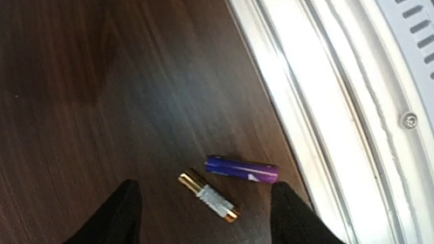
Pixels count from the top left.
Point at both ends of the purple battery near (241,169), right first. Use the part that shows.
(278,175) and (205,162)

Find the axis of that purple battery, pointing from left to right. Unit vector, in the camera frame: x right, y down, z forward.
[0.97, 0.19, -0.15]

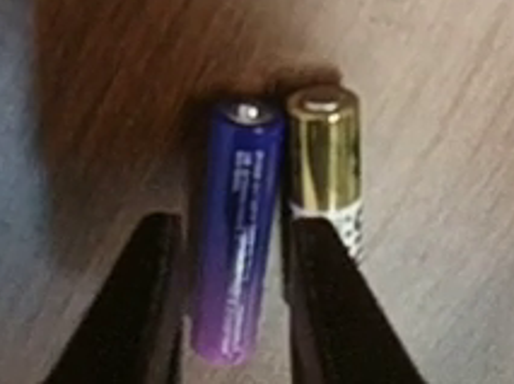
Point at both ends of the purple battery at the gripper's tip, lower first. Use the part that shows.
(218,363) and (253,100)

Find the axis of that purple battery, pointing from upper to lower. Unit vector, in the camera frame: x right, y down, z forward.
[-0.12, 0.87, 0.47]

